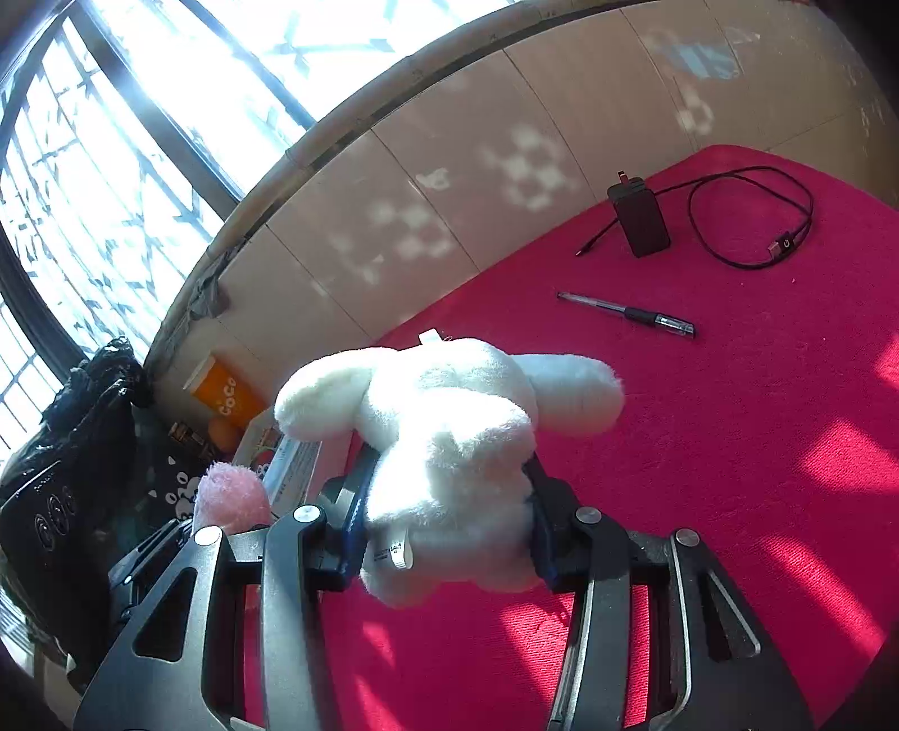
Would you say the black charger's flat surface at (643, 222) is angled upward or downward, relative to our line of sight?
Downward.
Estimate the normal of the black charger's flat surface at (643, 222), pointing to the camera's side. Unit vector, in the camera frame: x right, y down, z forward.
(-0.24, 0.71, -0.66)
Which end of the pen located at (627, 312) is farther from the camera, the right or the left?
The left end.
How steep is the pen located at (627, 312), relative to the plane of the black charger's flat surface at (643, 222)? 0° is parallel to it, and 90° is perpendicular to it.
44 deg.
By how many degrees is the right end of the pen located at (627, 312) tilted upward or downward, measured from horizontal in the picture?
Downward by 16 deg.
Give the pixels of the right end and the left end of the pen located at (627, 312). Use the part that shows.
(696, 333) and (557, 293)
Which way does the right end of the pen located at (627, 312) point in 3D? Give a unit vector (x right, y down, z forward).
(0.40, 0.31, -0.86)
